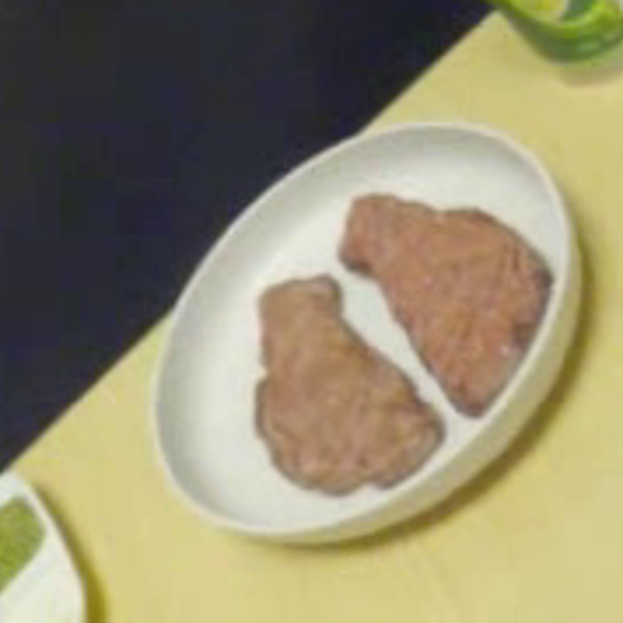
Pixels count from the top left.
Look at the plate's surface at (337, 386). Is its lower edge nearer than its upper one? Yes.
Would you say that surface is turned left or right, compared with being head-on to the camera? Left.
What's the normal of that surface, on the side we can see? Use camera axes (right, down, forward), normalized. [-0.63, -0.49, -0.61]
